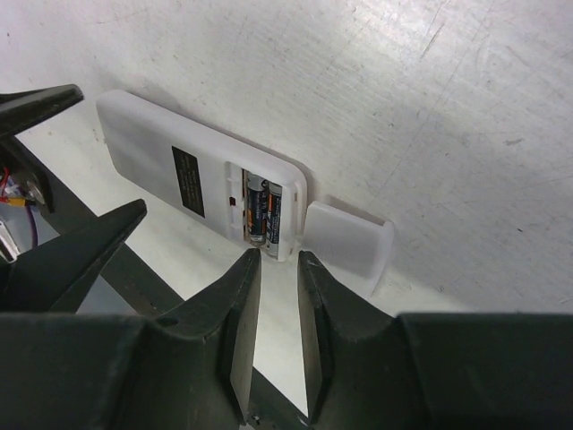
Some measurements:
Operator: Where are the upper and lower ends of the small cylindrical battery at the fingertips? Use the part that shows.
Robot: (275, 182) and (272, 255)
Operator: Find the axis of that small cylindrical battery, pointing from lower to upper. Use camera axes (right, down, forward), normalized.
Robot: x=0.06, y=-0.77, z=-0.64
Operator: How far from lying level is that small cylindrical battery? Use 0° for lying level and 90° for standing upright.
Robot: 1°.
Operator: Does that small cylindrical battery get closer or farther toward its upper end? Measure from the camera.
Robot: Closer.
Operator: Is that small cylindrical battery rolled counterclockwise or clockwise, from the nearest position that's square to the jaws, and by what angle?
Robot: CW by 3°.
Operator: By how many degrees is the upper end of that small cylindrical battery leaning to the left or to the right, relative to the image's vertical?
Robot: Right by 3°.
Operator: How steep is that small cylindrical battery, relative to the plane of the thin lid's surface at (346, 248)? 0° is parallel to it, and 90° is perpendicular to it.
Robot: 0°.
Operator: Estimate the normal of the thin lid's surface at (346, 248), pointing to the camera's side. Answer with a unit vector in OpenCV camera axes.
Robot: x=-0.56, y=0.50, z=-0.66
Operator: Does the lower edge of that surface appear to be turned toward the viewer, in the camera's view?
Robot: No.
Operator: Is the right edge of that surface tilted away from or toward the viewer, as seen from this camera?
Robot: Toward.
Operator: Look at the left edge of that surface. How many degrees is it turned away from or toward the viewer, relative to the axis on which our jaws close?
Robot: Away by 34°.
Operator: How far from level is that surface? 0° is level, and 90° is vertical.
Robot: 2°.
